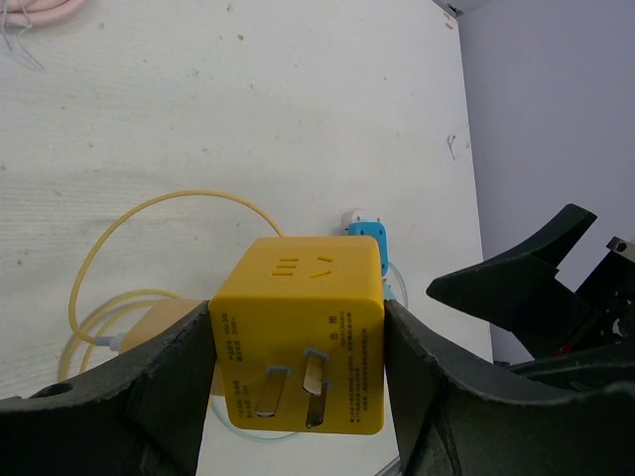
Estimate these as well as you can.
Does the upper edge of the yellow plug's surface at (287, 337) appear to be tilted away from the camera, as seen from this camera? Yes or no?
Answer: No
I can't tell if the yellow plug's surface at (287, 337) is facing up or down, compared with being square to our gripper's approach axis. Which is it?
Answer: Up
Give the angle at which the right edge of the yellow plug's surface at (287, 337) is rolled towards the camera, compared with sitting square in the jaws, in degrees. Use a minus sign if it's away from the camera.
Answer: 6
